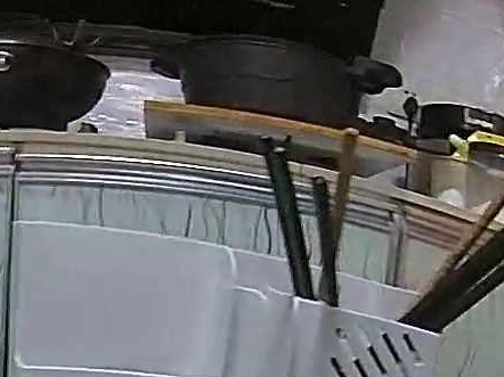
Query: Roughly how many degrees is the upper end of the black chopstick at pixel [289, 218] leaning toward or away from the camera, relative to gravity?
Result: 19° toward the camera
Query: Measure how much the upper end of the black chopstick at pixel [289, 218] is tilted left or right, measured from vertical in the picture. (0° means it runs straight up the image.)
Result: 12° left
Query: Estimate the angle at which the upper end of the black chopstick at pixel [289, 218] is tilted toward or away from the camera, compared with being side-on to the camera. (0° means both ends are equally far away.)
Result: 14° toward the camera
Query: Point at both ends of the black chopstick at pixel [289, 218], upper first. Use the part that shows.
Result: [270, 137] and [304, 300]
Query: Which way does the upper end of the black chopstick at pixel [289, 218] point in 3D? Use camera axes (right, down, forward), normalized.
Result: (-0.17, -0.97, -0.19)
